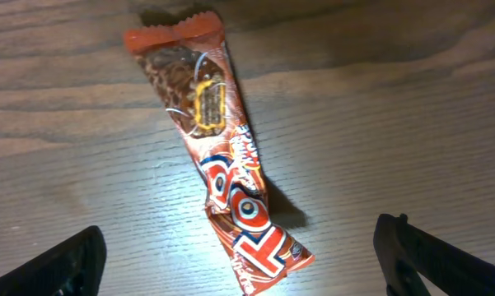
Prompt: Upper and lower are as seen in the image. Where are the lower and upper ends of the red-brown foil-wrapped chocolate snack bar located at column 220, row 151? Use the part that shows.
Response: column 270, row 287 and column 171, row 14

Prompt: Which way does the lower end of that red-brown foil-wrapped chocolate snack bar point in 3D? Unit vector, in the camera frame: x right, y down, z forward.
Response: (0.31, 0.92, 0.23)

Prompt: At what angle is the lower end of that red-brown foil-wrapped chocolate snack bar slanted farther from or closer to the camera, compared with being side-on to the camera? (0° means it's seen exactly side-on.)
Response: farther from the camera by 16 degrees

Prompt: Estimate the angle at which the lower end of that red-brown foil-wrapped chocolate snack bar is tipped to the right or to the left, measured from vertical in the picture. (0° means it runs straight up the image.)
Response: to the right by 20 degrees

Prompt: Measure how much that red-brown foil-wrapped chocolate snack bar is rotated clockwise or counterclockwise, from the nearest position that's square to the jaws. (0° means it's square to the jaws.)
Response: counterclockwise by 19 degrees

